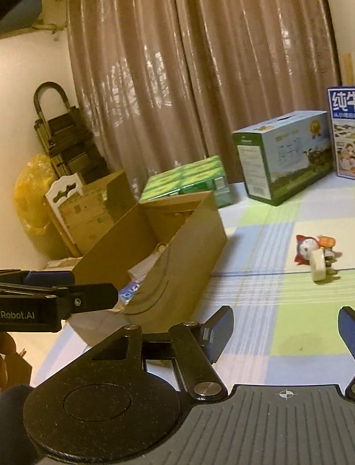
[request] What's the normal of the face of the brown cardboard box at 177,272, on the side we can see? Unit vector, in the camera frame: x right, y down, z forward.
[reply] x=0.83, y=-0.06, z=-0.56
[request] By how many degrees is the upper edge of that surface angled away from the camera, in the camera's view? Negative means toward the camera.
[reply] 0
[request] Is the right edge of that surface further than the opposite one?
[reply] Yes
